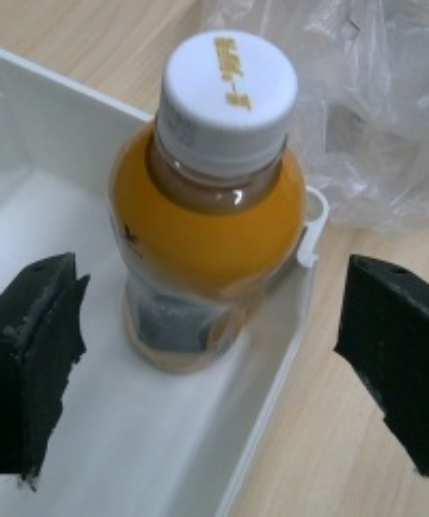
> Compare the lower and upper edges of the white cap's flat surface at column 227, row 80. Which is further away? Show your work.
Normal (right, down, forward): (0.13, -0.42, -0.90)
Result: The upper edge
